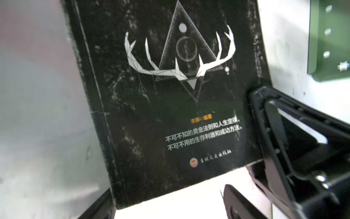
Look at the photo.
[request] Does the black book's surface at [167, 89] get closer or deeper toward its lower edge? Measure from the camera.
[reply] closer
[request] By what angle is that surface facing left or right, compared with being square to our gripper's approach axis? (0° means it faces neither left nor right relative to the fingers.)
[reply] right by 14°
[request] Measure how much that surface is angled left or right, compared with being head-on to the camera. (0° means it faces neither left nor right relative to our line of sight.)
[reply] right by 12°
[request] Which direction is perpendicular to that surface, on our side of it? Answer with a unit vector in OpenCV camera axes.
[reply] (0.26, -0.09, -0.96)
